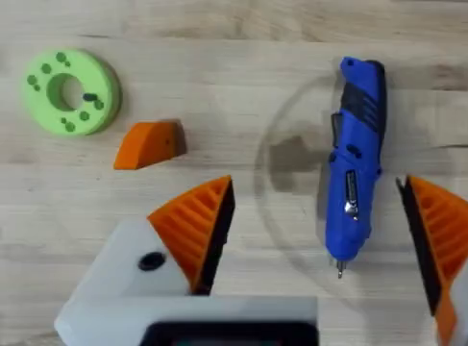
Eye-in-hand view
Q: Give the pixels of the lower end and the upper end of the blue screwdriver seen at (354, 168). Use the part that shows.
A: (340, 278) and (368, 58)
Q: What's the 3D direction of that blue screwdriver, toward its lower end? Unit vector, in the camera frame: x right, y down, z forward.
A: (-0.09, 0.99, 0.12)
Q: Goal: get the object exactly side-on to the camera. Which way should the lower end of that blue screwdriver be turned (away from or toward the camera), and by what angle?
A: Turn it 4° toward the camera
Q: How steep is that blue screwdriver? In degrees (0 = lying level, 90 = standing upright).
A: 3°
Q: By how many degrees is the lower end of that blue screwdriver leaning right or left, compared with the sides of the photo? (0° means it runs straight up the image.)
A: 7° left
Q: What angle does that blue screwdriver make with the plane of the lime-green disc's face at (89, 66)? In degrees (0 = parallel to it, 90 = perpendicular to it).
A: 3°
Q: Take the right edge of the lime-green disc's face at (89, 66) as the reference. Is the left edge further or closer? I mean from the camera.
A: Further
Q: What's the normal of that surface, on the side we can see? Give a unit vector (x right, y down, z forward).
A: (-0.21, 0.15, -0.97)
